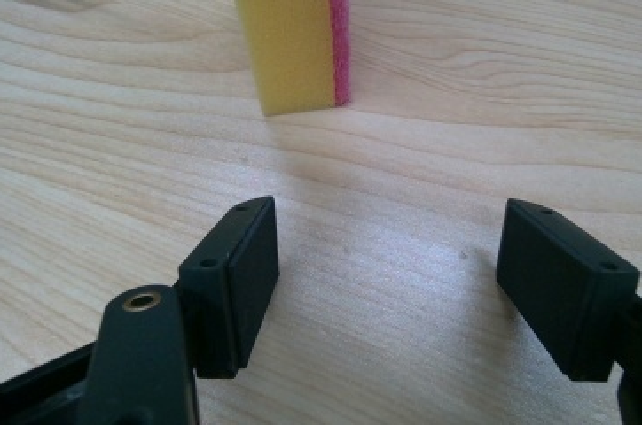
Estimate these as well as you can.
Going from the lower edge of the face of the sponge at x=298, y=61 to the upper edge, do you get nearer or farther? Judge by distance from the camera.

nearer

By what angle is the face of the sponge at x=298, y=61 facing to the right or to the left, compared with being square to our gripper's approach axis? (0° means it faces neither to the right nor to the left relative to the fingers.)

12 degrees right

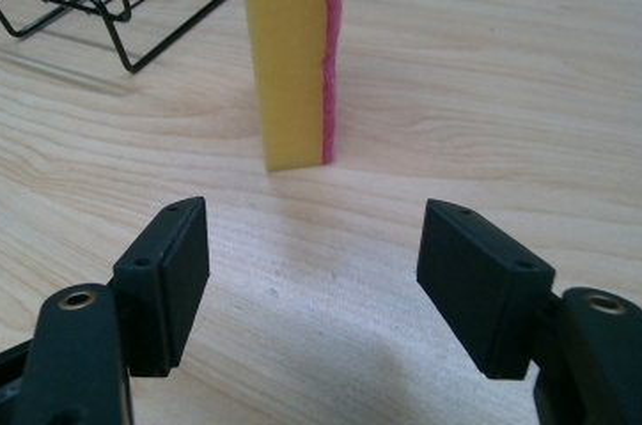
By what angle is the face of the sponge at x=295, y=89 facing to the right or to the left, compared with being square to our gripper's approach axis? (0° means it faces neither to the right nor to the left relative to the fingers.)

5 degrees right

